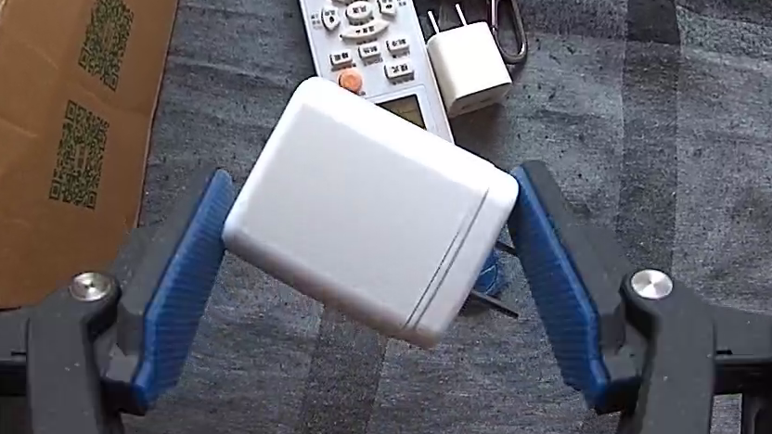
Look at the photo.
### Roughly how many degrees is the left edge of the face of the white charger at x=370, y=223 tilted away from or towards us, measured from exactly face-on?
away by 3 degrees

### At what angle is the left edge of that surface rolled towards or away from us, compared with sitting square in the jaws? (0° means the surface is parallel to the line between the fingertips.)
away by 3 degrees

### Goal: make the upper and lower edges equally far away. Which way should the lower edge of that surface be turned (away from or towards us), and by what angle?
turn it towards us by 3 degrees

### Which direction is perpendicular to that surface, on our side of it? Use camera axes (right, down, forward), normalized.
x=-0.03, y=0.04, z=-1.00

